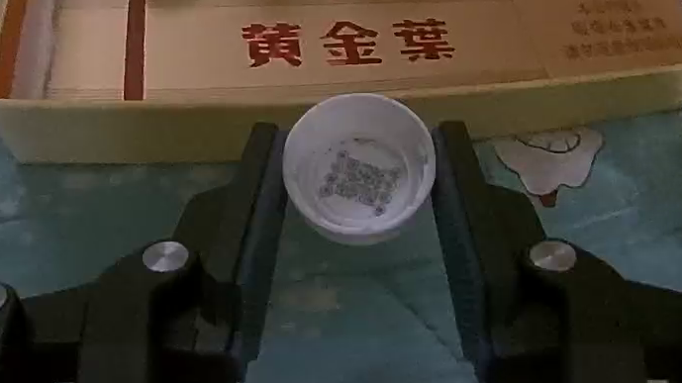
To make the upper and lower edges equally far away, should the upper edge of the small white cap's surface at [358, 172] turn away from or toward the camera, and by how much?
turn it 11 deg toward the camera
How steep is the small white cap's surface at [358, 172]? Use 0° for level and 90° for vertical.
20 deg
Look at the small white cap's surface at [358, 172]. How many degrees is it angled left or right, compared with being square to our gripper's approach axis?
1 deg right
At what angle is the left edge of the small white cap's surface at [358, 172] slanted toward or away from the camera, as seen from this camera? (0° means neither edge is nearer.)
1 deg toward
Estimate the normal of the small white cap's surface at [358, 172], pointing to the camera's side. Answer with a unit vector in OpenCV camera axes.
(0.00, -0.16, -0.99)
